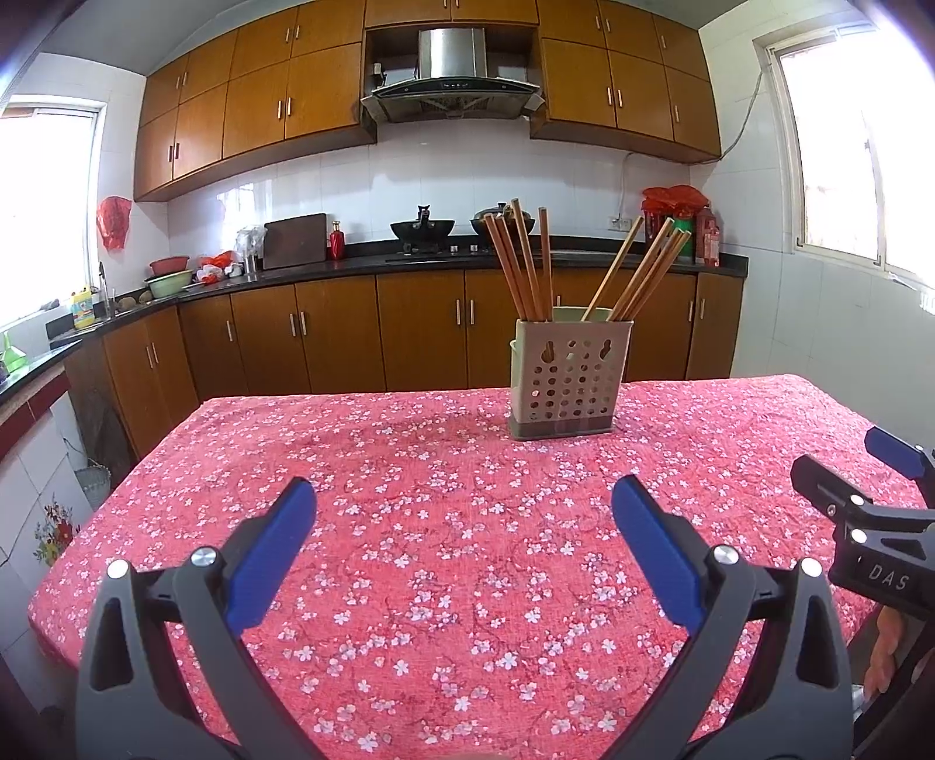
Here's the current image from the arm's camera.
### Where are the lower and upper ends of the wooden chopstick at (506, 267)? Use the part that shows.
(524, 321) and (486, 214)

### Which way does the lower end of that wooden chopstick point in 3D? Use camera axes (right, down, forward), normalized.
[0.34, 0.64, 0.69]

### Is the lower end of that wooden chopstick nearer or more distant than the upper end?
More distant

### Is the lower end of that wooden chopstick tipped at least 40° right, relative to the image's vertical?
No

